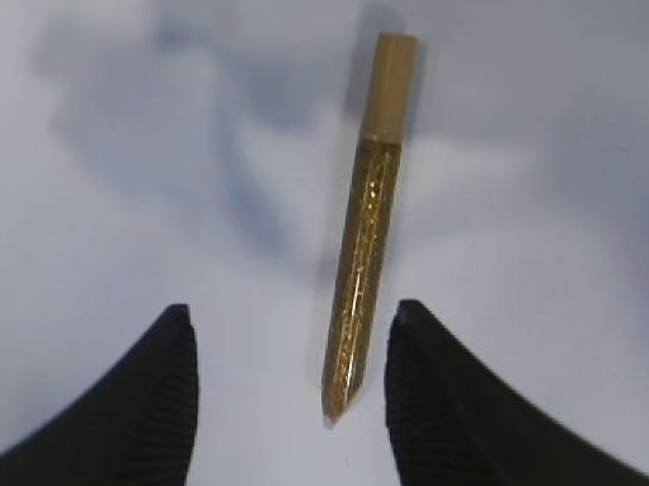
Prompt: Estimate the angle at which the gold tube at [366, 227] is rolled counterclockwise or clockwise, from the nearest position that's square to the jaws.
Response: CW by 7°

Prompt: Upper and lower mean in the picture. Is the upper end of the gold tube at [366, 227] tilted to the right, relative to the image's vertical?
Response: Yes

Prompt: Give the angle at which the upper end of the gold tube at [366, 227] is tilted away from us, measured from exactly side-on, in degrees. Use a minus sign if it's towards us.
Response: -16

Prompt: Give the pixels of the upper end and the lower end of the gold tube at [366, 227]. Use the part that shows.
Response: [396, 34] and [337, 425]

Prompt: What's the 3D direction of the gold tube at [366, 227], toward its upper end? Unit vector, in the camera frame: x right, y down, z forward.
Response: (0.13, -0.95, -0.29)

